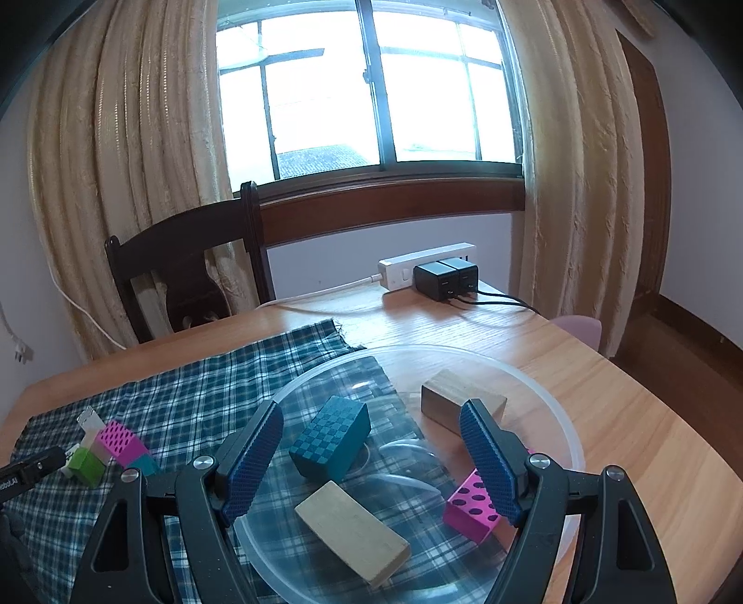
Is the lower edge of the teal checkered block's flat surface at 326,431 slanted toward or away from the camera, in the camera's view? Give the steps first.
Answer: Normal (right, down, forward): x=-0.14, y=-0.92, z=-0.38
Result: toward
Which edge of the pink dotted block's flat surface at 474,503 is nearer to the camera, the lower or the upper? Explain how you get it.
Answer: Normal (right, down, forward): x=-0.12, y=-0.91, z=-0.40
Result: lower
